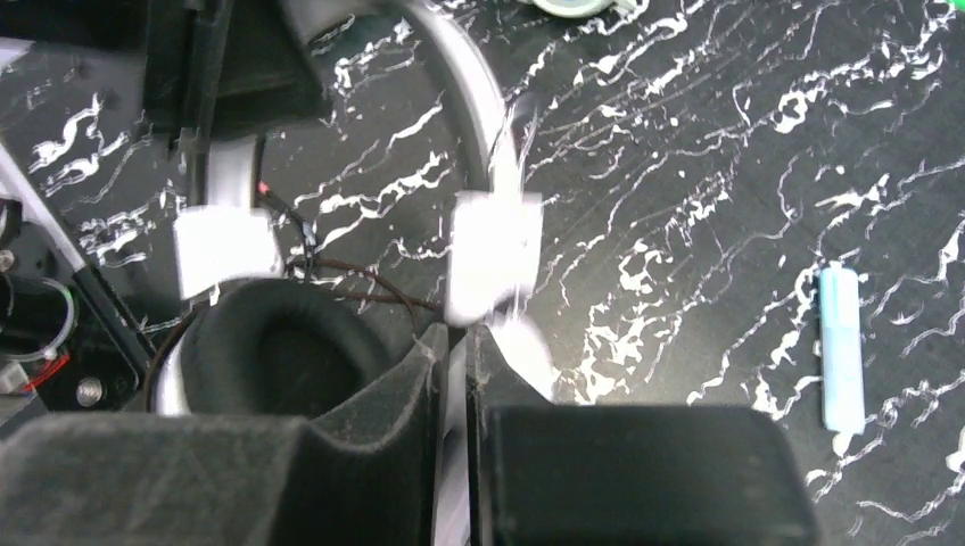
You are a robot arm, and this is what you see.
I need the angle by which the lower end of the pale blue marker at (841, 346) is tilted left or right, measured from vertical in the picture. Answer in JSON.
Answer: {"direction": "right", "degrees": 3}
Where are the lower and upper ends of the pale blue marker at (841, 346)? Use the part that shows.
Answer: (846, 432) and (836, 263)
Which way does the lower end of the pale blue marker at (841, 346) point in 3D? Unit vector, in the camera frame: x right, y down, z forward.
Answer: (-0.10, 0.97, -0.23)
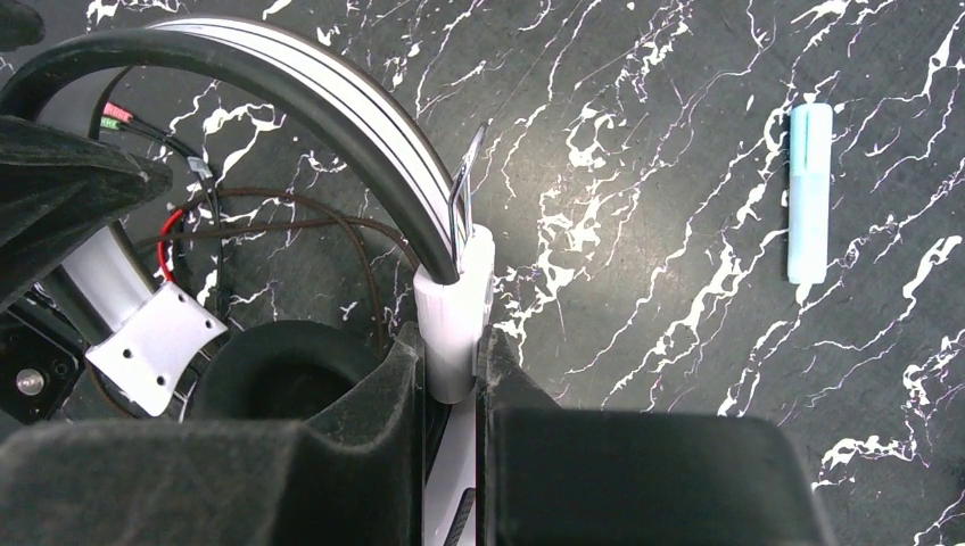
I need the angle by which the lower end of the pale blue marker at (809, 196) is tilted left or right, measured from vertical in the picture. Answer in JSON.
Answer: {"direction": "left", "degrees": 2}
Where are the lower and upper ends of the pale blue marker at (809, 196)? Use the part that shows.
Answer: (805, 284) and (813, 103)
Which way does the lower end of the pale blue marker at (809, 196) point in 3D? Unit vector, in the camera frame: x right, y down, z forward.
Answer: (0.07, 0.98, 0.17)
